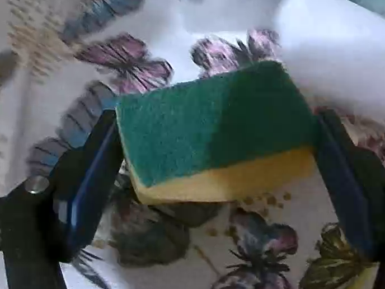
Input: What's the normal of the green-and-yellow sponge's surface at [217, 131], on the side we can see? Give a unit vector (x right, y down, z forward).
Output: (0.07, -0.43, -0.90)
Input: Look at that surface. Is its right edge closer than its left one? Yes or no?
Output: no
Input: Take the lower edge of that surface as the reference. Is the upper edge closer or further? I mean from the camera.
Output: further
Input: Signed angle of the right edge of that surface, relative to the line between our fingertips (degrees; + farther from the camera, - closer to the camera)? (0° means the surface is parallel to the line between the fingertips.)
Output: 7
